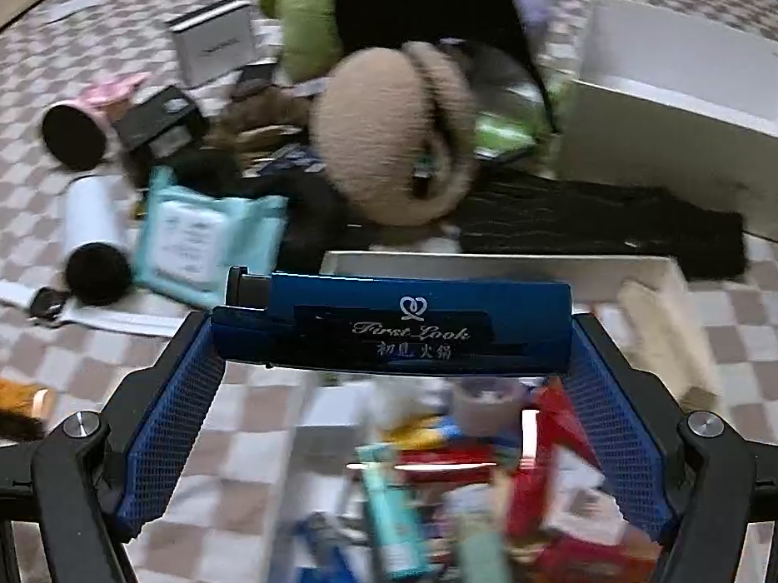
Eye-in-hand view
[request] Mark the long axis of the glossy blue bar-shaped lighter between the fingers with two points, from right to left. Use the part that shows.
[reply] (573, 332) and (210, 315)
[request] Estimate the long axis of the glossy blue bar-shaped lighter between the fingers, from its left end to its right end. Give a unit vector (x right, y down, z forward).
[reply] [1.00, 0.05, -0.02]
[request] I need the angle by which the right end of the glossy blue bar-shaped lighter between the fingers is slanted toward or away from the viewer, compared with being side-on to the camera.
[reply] 1° toward the viewer
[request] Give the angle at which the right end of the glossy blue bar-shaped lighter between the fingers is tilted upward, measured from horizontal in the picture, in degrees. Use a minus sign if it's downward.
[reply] -3
